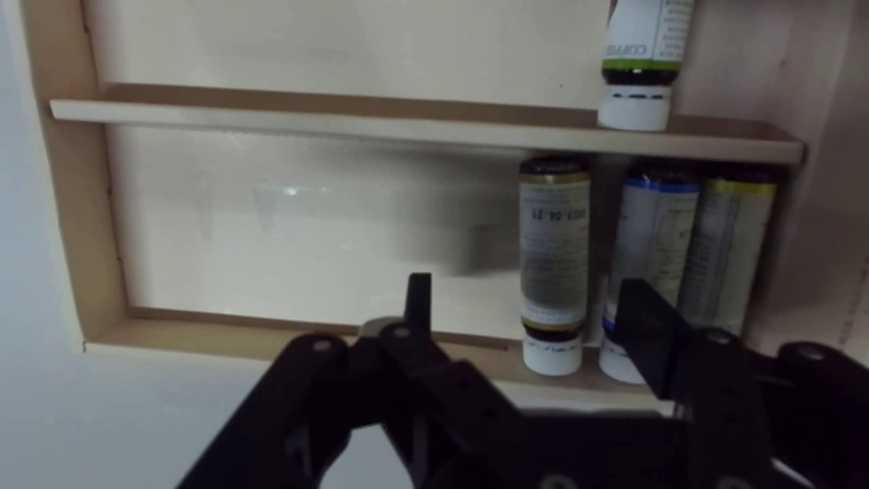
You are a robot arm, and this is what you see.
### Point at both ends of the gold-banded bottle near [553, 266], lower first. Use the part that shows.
[549, 376] and [557, 157]

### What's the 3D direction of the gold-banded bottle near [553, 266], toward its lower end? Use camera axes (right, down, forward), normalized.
(0.04, 0.96, 0.29)

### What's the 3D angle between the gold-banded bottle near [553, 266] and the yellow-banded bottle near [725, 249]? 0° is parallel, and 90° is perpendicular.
5 degrees.

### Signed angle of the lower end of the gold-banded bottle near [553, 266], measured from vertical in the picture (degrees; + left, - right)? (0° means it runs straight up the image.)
2

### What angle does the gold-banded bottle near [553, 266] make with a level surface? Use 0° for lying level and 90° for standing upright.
1 degree.

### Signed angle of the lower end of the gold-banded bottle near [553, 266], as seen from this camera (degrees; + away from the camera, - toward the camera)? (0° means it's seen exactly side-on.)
20

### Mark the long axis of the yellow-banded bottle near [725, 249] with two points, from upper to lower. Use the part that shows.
[745, 169] and [706, 327]

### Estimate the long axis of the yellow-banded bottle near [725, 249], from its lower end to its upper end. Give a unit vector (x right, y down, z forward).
(0.05, -0.95, -0.31)

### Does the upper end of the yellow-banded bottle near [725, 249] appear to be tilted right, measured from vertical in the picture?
Yep.

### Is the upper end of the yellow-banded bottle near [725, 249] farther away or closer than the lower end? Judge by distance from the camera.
Closer.

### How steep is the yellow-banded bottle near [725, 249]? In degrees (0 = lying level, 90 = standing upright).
1 degree.

